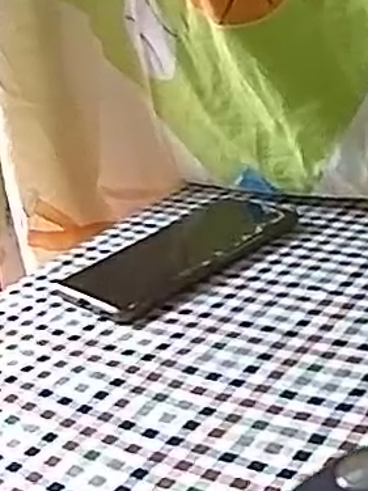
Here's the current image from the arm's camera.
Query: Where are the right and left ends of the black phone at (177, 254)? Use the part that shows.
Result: (289, 199) and (67, 309)
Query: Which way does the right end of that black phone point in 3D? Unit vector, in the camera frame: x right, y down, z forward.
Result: [0.77, -0.36, 0.52]
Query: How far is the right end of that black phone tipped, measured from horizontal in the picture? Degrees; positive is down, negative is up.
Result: -26
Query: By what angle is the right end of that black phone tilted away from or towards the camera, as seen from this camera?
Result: 31° away
